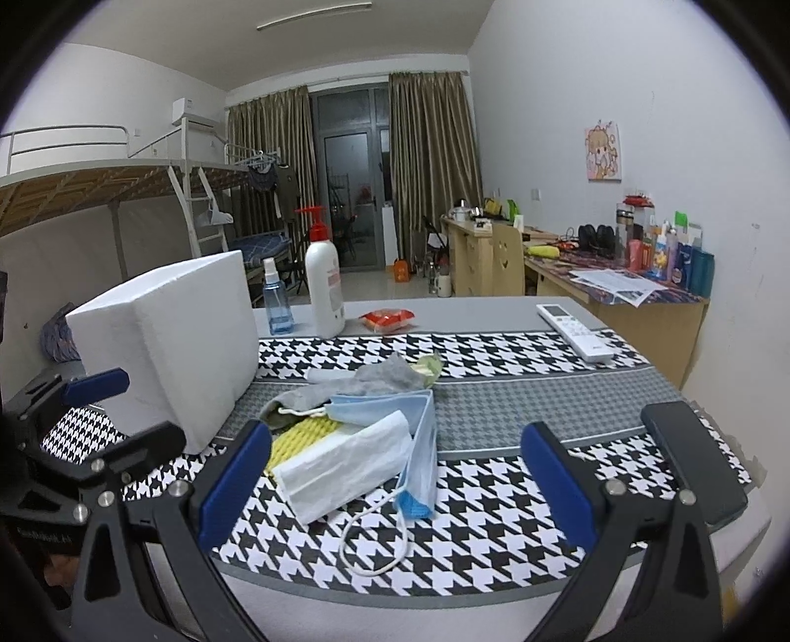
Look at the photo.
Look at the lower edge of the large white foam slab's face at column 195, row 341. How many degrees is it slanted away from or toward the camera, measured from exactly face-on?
0°.

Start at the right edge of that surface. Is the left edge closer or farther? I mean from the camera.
Closer.

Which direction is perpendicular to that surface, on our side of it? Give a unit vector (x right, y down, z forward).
x=1.00, y=-0.01, z=-0.08

